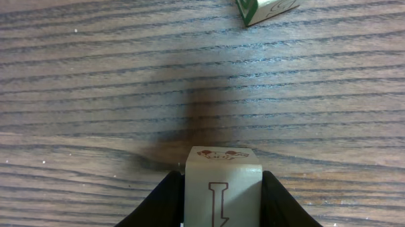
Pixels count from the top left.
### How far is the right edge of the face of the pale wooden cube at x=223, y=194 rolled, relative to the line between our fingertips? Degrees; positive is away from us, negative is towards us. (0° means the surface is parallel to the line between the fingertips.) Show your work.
Normal (right, down, forward): (-0.03, 0.03, -1.00)
Line between the fingertips: (1.00, 0.01, -0.06)
Result: 1

